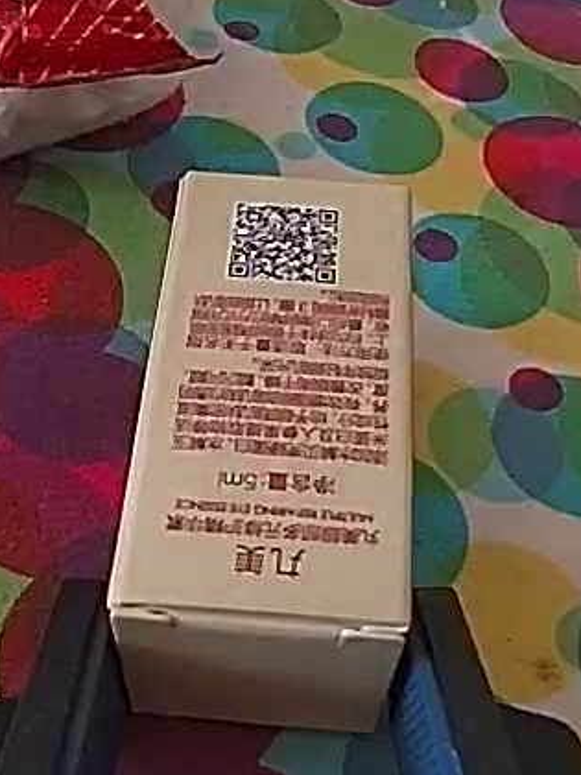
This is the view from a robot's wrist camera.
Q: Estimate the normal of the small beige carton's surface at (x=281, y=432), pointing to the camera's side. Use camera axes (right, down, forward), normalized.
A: x=0.03, y=-0.57, z=-0.82
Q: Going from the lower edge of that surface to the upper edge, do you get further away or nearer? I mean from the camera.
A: further away
